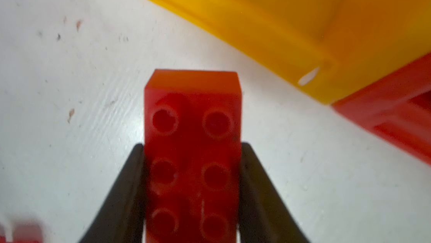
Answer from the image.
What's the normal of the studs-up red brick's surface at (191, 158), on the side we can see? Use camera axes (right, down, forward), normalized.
[0.05, 0.41, -0.91]
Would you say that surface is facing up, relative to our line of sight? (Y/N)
N
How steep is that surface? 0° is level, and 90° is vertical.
12 deg
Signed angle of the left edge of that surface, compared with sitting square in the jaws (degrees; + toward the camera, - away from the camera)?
-3
